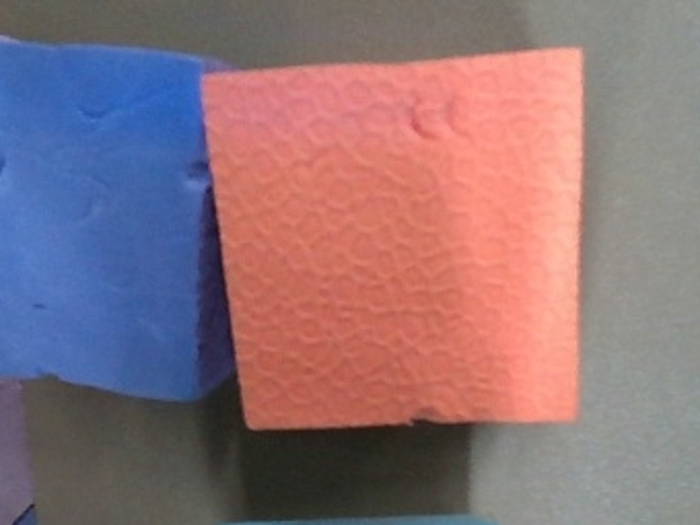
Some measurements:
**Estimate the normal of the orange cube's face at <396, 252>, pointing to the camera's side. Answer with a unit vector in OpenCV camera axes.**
x=-0.15, y=0.09, z=-0.98

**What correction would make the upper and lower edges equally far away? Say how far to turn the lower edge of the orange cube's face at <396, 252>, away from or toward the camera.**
turn it toward the camera by 4°

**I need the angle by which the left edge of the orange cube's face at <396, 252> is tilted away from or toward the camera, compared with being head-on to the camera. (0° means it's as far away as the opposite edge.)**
away by 6°

